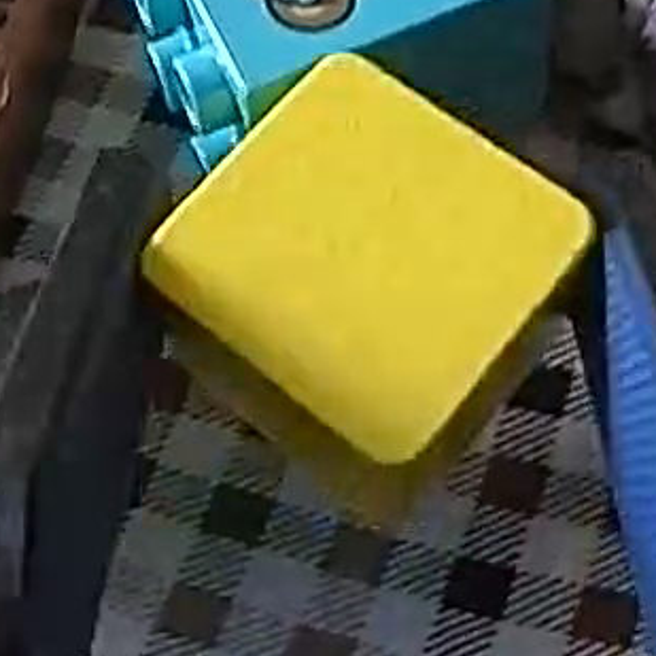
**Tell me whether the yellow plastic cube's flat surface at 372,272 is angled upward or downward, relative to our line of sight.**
Up.

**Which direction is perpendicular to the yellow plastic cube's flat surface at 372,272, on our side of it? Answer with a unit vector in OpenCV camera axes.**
(-0.04, -0.32, -0.95)

